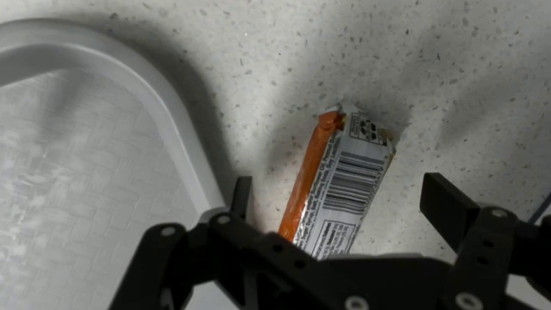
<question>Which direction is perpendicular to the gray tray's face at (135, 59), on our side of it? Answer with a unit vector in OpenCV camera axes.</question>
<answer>x=0.13, y=0.35, z=-0.93</answer>
